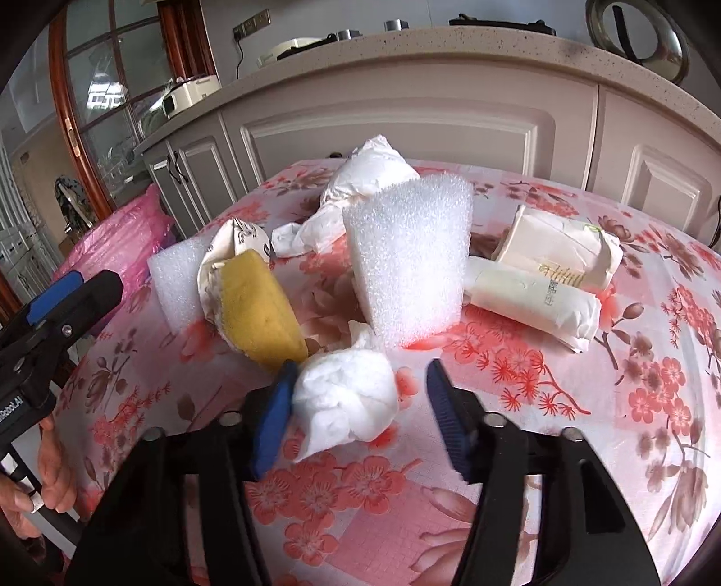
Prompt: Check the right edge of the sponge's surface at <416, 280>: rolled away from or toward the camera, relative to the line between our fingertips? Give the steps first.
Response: Normal (right, down, forward): (0.25, 0.65, -0.72)
Line between the fingertips: (1.00, 0.00, -0.01)
Result: Away from the camera

